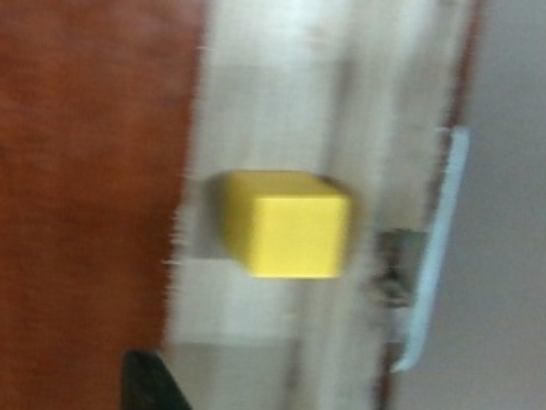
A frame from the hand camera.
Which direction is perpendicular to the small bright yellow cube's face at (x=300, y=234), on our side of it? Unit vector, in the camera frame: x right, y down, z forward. (0.37, 0.33, -0.87)
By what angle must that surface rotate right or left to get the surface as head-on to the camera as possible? Turn it 25 deg left.
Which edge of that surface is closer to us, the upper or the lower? Upper.
